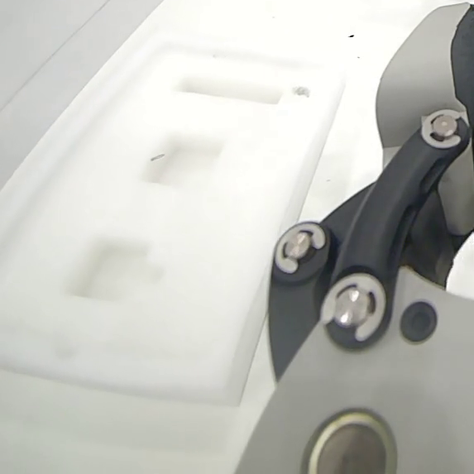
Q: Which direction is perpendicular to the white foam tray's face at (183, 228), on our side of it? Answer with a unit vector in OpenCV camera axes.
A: (-0.26, -0.46, -0.85)
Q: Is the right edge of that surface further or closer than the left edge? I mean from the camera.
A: Closer.
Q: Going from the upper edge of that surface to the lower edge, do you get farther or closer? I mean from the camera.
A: Closer.
